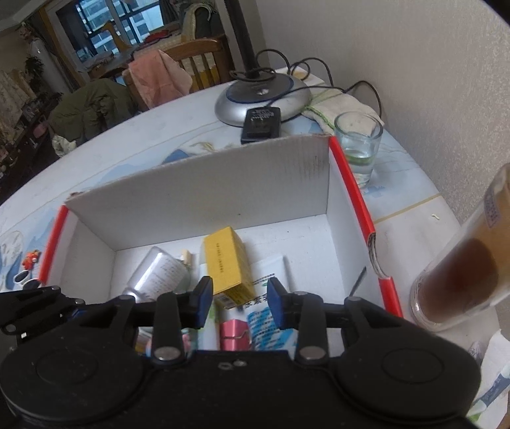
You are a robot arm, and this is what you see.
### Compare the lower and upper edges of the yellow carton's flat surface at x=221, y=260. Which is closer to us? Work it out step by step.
Normal (right, down, forward): [-0.38, -0.64, -0.67]
Result: the lower edge

